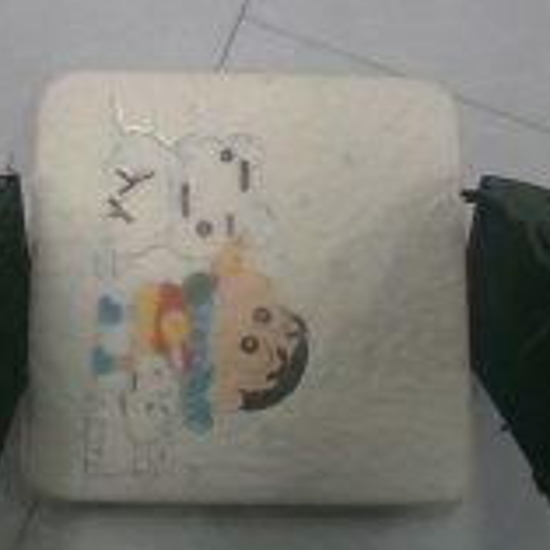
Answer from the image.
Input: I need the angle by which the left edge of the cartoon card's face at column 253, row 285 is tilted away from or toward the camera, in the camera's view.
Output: Toward the camera by 6 degrees
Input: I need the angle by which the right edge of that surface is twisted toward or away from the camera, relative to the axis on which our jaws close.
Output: Away from the camera by 1 degree
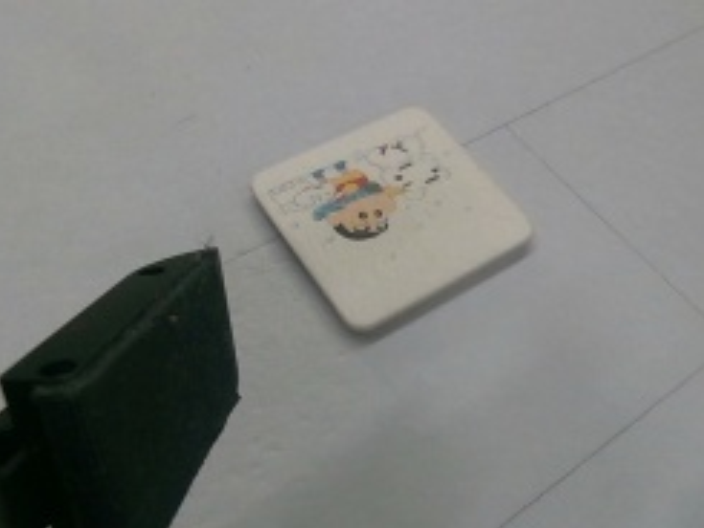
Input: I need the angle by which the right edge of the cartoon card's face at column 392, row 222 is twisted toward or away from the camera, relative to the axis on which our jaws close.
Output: Away from the camera by 4 degrees
